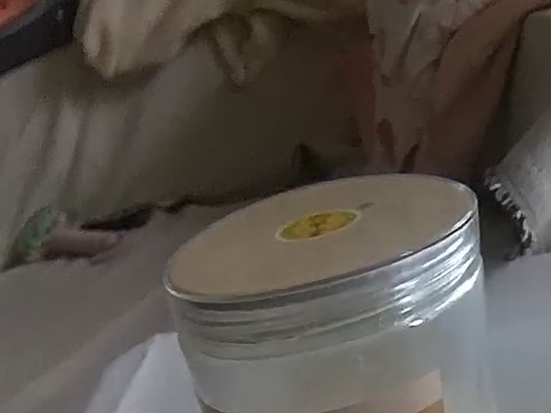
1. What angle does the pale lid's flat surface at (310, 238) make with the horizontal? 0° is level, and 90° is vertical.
1°
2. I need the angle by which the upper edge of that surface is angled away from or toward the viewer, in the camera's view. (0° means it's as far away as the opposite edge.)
70° away from the viewer
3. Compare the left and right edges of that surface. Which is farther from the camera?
The left edge
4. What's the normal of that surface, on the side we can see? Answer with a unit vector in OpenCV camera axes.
x=-0.22, y=-0.93, z=-0.28
